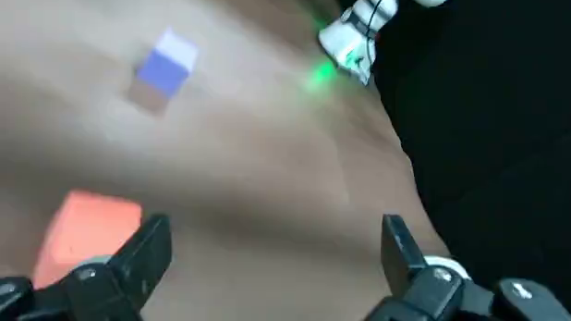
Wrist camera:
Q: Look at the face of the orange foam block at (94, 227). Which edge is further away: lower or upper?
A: the upper edge
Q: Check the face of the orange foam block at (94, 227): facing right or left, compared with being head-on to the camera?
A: right
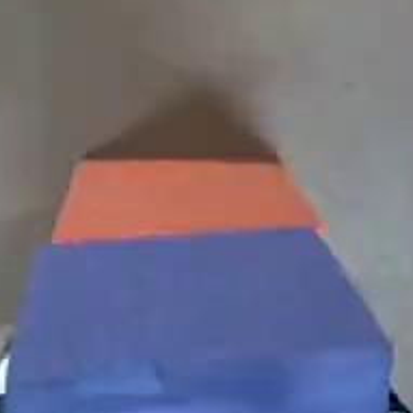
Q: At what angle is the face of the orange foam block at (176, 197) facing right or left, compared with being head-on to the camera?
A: 0°
